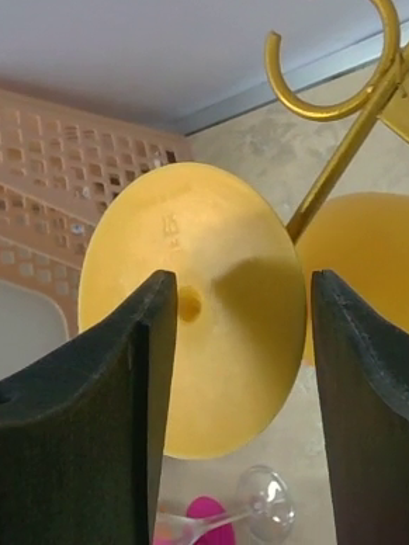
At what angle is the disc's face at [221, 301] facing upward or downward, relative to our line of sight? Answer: 3° down
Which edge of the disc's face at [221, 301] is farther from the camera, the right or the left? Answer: left
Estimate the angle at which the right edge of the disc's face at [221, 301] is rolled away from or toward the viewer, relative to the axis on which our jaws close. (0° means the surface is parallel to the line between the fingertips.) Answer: 29° toward
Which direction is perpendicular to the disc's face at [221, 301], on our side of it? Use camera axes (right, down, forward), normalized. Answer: (-0.56, 0.01, -0.83)
